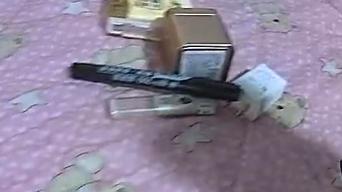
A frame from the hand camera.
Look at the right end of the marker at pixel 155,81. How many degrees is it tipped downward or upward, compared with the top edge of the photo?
Down by 8°.
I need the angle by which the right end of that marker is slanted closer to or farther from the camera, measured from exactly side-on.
Closer by 7°.
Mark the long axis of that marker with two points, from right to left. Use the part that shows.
241,95 and 69,70
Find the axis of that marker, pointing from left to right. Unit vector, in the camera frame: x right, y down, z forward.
[0.99, 0.15, -0.08]
